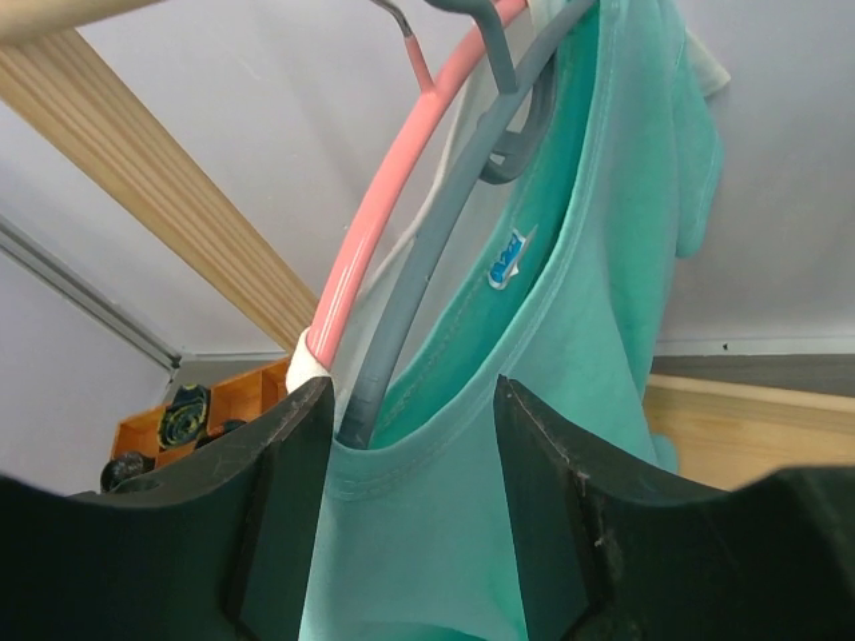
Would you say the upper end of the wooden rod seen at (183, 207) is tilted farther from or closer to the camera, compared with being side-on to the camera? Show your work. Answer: Ends: upper (14, 36); lower (307, 334)
Axis, lower to upper (right, down, forward): [-0.34, -0.54, -0.77]
Result: closer to the camera
